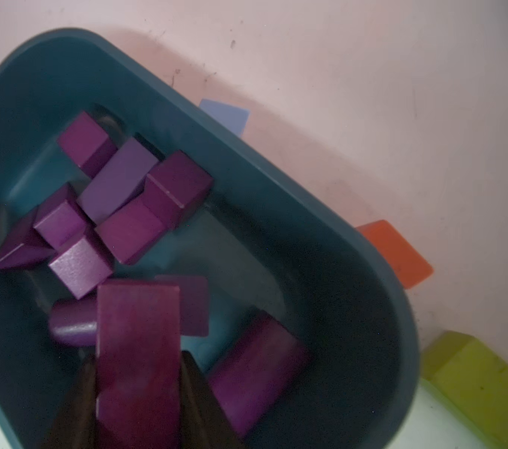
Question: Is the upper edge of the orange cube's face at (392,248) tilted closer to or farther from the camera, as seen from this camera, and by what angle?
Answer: Farther by 4°

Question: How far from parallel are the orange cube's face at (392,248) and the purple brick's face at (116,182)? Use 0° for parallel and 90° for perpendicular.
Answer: 3°

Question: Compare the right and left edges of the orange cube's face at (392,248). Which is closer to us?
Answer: Left

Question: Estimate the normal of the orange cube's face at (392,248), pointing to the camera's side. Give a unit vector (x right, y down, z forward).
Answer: (0.17, -0.12, -0.98)

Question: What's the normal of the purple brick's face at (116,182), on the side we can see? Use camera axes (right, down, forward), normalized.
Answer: (0.19, -0.16, -0.97)

